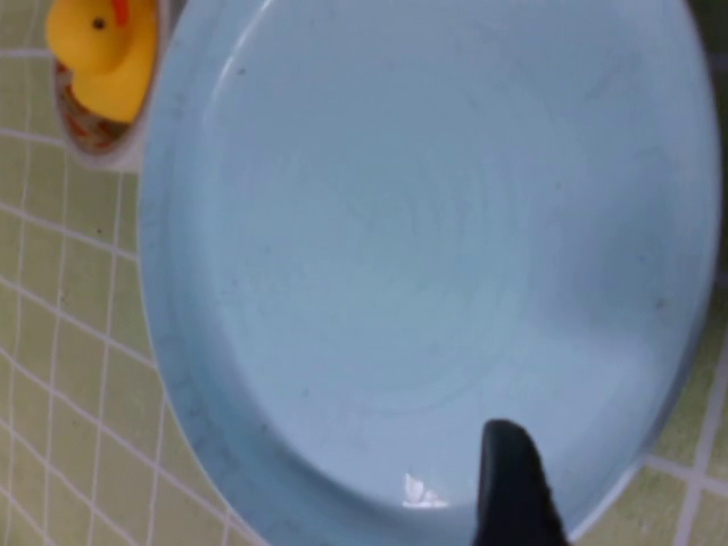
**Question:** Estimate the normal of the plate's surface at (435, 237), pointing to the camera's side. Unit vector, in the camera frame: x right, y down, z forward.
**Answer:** [-0.65, 0.03, -0.76]

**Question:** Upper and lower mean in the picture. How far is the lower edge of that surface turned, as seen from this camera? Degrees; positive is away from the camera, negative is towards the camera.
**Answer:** 0

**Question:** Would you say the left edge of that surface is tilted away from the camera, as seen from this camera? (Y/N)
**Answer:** Y

